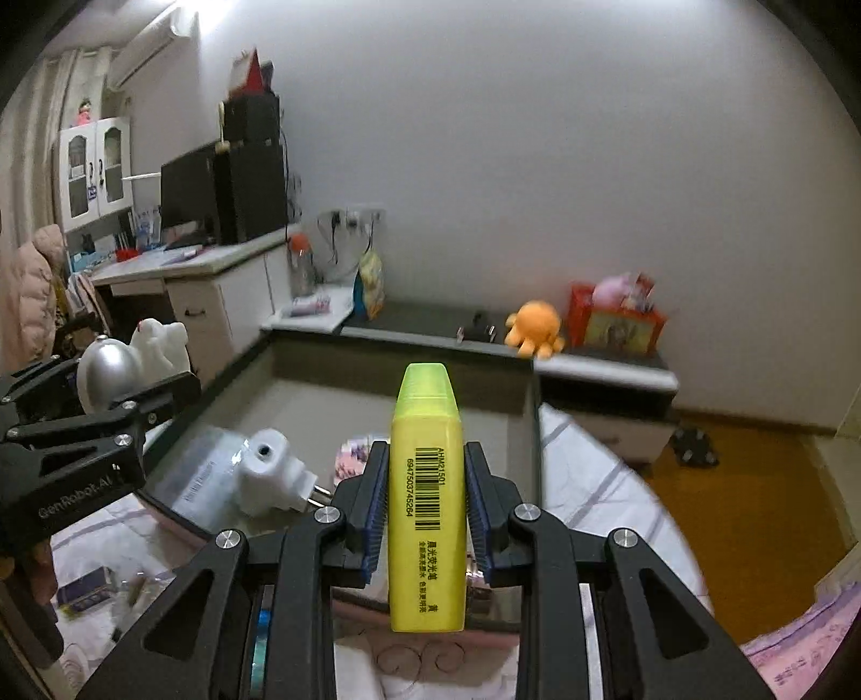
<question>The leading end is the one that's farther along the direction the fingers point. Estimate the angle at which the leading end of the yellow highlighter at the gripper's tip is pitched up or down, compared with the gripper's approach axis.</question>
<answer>Up by 42°.</answer>
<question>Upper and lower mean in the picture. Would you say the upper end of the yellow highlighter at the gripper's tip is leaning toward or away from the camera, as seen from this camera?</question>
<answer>Away.</answer>
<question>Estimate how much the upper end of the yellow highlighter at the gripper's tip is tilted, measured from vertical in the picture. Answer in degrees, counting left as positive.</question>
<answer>-1</answer>
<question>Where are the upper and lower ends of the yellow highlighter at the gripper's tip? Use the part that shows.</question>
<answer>(428, 363) and (425, 632)</answer>
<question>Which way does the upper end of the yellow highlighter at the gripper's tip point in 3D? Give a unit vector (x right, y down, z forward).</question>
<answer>(0.00, -0.81, 0.59)</answer>
